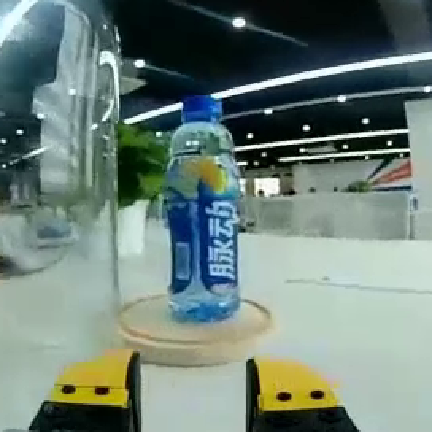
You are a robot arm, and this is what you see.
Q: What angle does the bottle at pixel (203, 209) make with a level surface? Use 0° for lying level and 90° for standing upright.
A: 88°
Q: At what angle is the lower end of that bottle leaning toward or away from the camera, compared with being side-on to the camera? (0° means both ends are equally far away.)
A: 1° toward
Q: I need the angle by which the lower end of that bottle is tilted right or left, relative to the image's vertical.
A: 0°
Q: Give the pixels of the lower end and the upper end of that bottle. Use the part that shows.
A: (204, 321) and (202, 97)
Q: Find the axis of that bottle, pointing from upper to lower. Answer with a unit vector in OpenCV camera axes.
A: x=0.01, y=1.00, z=0.01
